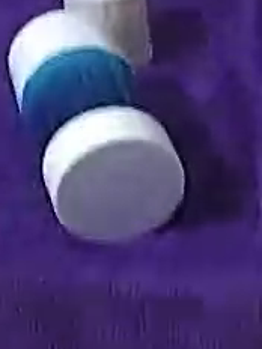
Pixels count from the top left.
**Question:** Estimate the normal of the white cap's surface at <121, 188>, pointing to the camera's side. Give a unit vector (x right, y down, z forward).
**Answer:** x=0.25, y=0.55, z=-0.80

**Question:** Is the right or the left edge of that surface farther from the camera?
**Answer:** the right edge

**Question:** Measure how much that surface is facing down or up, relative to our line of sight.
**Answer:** down by 35 degrees

